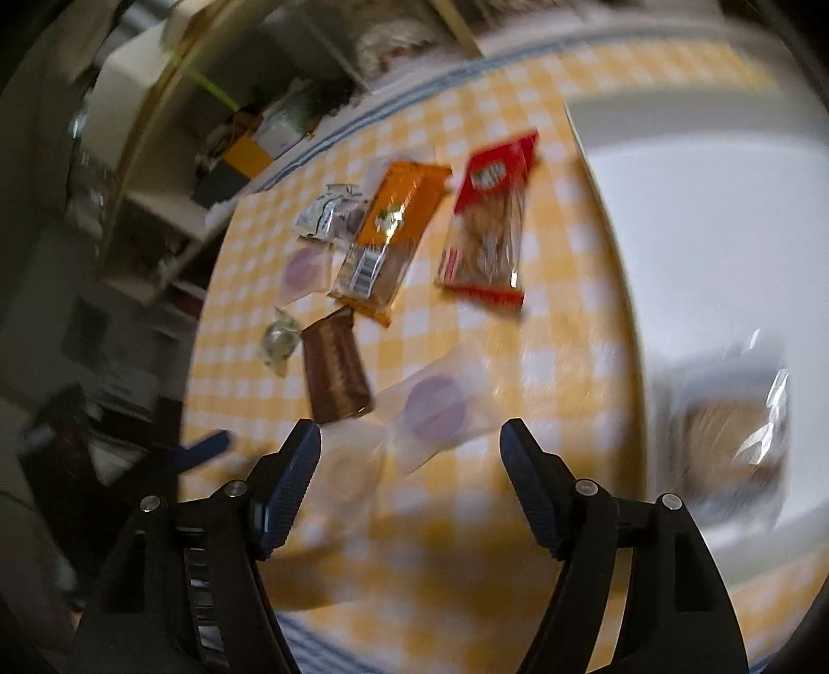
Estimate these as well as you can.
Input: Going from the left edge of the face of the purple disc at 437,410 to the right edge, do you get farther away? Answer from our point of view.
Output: no
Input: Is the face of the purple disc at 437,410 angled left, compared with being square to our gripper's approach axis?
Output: yes
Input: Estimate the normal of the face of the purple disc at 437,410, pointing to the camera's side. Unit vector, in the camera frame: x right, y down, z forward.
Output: [-0.49, -0.27, -0.83]
